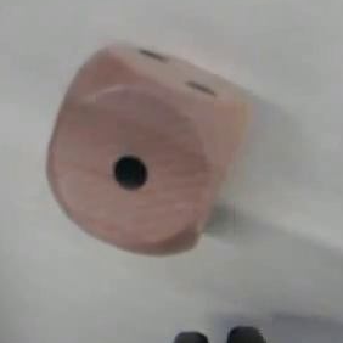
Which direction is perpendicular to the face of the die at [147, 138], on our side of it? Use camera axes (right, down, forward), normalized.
x=-0.21, y=0.25, z=-0.95
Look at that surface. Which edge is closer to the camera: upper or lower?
the upper edge
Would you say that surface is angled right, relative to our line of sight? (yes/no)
no
